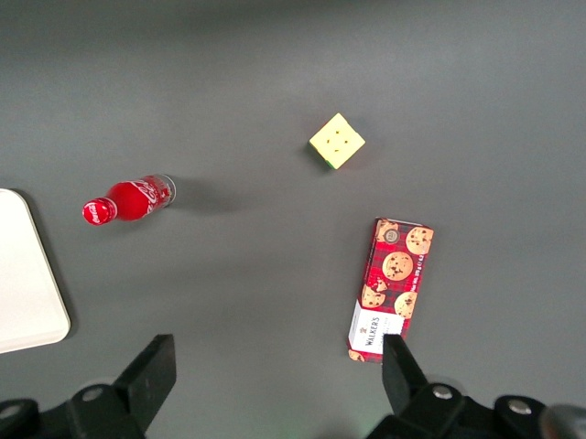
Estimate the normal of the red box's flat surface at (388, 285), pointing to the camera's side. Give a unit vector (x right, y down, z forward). [0.00, 0.20, -0.98]
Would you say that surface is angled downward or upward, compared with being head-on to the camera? Downward.
